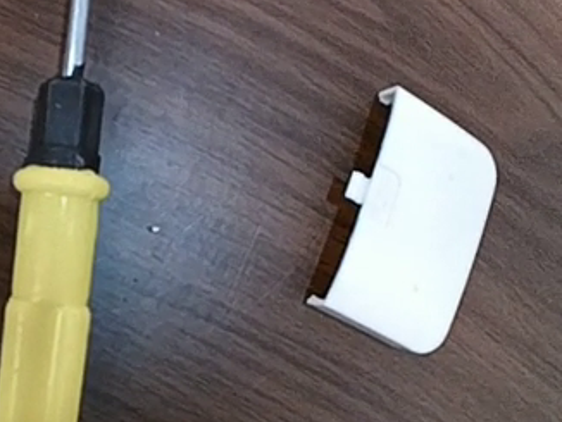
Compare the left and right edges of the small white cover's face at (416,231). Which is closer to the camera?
left
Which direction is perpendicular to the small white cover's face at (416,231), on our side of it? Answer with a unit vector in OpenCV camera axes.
[0.38, -0.04, -0.92]
